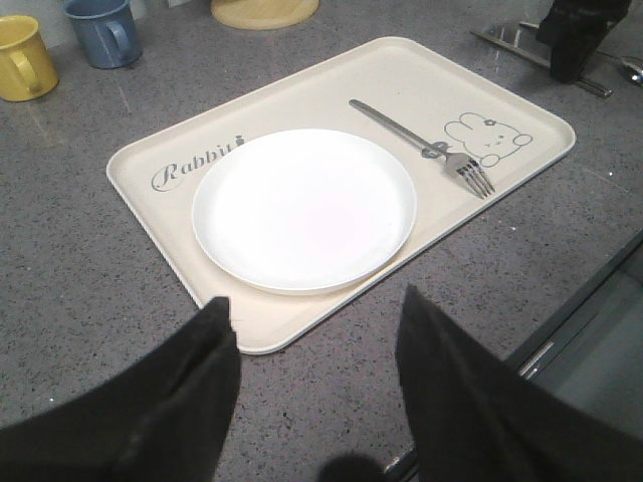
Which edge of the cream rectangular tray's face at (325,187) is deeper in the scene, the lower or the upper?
upper
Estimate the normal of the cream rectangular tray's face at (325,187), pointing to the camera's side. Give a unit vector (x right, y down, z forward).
[-0.05, -0.65, -0.76]
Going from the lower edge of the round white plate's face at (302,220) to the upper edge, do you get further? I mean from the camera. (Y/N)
Y
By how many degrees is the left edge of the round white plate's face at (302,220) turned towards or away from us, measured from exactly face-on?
away by 7°
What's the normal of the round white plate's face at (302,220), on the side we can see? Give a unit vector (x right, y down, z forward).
[-0.06, -0.63, -0.78]
